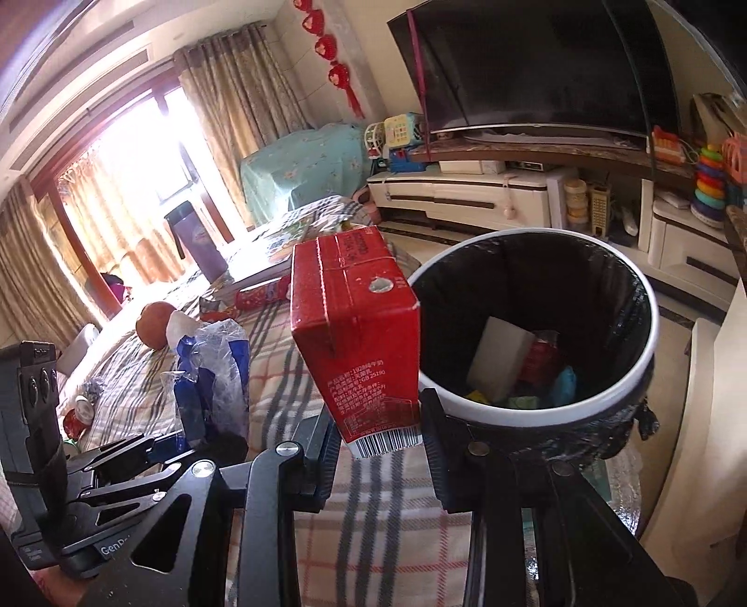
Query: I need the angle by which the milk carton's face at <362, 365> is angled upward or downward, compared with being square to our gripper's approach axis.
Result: 25° downward
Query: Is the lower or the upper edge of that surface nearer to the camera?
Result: the upper edge
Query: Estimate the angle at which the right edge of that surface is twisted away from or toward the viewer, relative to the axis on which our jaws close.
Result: 11° away from the viewer
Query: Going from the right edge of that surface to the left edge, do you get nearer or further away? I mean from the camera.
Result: nearer
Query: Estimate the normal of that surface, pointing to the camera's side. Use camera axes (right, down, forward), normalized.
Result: x=0.18, y=0.59, z=-0.79
